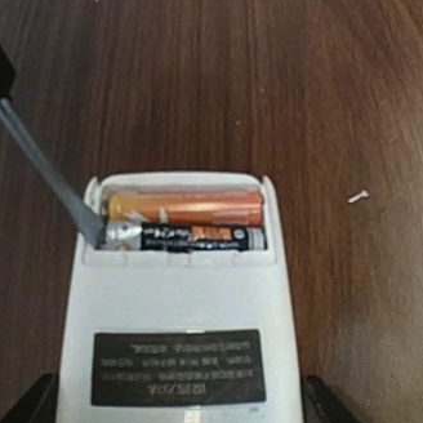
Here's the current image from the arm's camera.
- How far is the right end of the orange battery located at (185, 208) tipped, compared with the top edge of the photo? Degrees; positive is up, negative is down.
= -1
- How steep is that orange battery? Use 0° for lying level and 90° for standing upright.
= 21 degrees.
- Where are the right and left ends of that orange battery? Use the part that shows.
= (262, 209) and (108, 206)
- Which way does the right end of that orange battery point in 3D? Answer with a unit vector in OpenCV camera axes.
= (1.00, 0.02, 0.02)
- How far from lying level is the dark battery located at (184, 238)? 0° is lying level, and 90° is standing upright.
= 22 degrees.
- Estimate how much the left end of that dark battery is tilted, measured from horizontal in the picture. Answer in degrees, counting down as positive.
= -2
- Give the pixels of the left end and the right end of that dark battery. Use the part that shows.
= (103, 234) and (265, 240)
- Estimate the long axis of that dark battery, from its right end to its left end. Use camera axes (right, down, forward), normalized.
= (-1.00, -0.04, -0.05)
